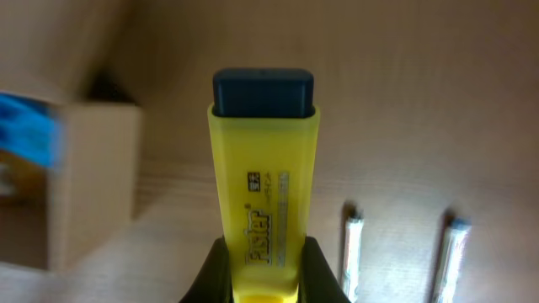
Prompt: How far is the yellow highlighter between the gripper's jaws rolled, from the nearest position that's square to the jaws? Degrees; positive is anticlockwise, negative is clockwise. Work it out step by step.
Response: Ends: upper (x=265, y=68); lower (x=262, y=302)
Axis, lower to upper (right, down, forward): x=0.02, y=-0.91, z=-0.41
Fingers: x=0.00, y=-0.42, z=0.91
Result: -1

